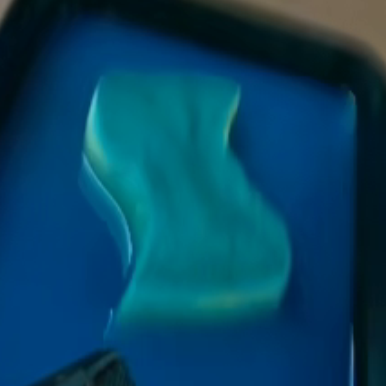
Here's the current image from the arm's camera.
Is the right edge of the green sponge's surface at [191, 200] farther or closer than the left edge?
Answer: farther
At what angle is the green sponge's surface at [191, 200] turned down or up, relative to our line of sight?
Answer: 29 deg up
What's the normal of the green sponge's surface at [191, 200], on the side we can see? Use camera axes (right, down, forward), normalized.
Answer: [0.18, -0.49, -0.85]
